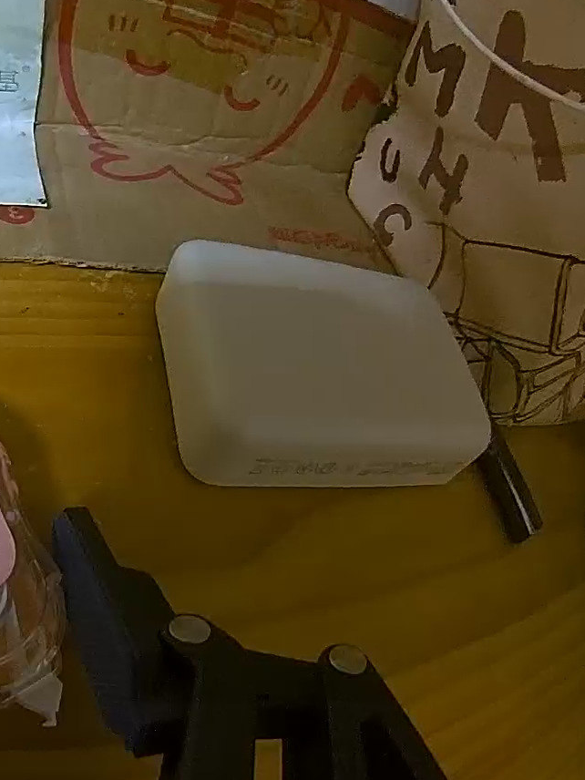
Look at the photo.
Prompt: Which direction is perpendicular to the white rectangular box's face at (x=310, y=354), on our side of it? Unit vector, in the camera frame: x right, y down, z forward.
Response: [0.47, -0.53, -0.71]

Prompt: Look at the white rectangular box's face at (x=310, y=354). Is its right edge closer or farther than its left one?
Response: Farther.

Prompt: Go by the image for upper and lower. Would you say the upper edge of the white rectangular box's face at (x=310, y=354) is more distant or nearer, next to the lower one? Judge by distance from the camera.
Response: More distant.

